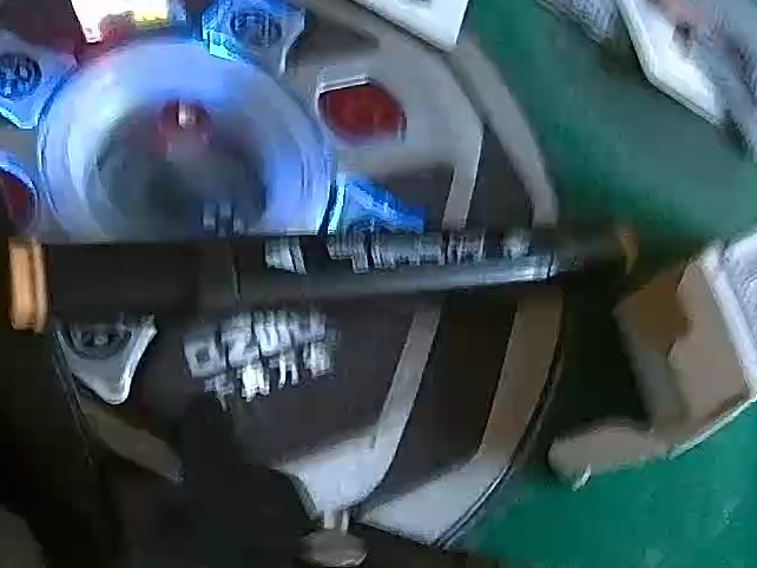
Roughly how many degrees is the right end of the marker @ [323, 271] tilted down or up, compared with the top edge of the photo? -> up by 3 deg
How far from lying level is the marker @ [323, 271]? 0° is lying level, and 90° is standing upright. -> 6 deg
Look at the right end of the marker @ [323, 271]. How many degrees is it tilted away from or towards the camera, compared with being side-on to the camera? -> away by 35 deg
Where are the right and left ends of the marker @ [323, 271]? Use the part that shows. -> [635, 247] and [5, 286]
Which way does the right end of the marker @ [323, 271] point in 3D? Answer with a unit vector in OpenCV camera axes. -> x=0.84, y=-0.06, z=0.54
